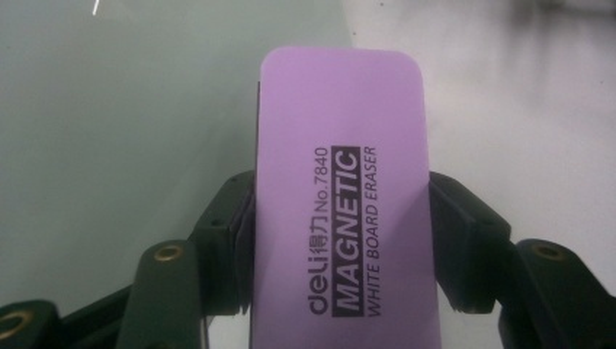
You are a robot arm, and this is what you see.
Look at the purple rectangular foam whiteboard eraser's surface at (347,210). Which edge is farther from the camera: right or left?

Right

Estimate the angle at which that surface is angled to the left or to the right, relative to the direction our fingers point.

Right by 5 degrees

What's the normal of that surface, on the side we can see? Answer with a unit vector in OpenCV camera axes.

x=0.08, y=-0.19, z=-0.98

